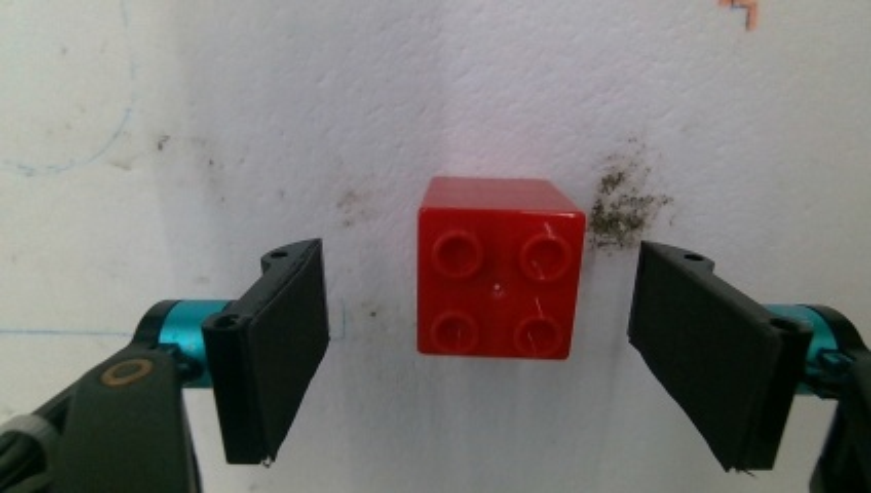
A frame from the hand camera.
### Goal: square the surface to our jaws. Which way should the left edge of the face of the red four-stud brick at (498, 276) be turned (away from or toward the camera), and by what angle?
Turn it 3 deg toward the camera

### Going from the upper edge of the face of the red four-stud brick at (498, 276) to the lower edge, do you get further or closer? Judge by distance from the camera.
Further

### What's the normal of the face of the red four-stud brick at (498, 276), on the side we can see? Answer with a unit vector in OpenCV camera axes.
(-0.05, 0.24, -0.97)

